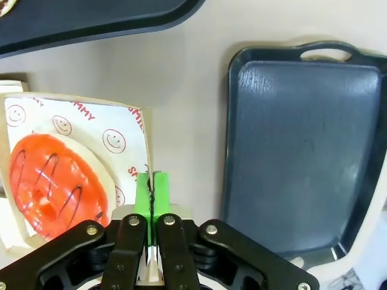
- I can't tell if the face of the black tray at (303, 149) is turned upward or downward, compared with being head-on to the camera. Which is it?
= Down.
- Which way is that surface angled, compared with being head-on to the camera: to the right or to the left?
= Right.
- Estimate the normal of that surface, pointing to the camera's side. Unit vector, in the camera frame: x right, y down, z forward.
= [0.09, 0.40, -0.91]
